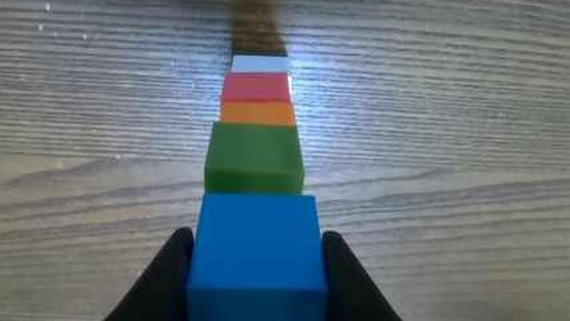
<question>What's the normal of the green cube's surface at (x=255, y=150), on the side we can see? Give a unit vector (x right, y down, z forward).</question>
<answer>(0.10, -0.77, -0.63)</answer>
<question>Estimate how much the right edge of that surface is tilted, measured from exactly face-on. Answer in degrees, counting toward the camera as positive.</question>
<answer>-6</answer>
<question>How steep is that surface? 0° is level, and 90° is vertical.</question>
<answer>82 degrees</answer>
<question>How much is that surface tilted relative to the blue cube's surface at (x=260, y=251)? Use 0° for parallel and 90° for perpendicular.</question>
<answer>3 degrees</answer>
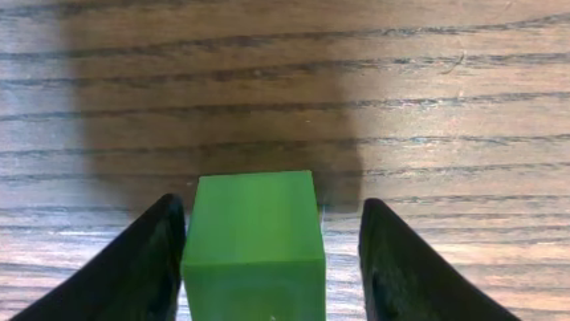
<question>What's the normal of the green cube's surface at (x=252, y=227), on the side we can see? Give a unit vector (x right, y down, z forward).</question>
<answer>(-0.01, -0.78, -0.63)</answer>
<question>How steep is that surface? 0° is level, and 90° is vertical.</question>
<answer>83 degrees</answer>
